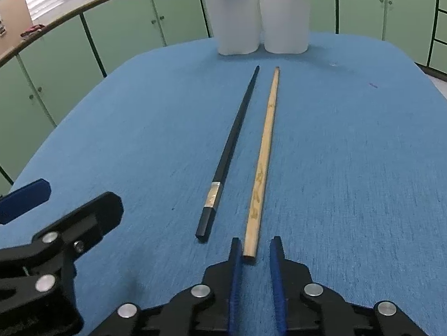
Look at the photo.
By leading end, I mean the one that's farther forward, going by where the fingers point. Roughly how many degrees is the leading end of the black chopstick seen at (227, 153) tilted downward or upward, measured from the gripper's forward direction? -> 35° up
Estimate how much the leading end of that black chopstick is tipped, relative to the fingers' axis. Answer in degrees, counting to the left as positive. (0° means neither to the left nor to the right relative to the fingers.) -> -10
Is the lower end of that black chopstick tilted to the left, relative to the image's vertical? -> Yes
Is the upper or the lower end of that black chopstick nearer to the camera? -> Lower
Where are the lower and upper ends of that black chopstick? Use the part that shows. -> (200, 241) and (258, 65)
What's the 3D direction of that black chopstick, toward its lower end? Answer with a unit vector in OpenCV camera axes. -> [-0.23, 0.71, -0.66]
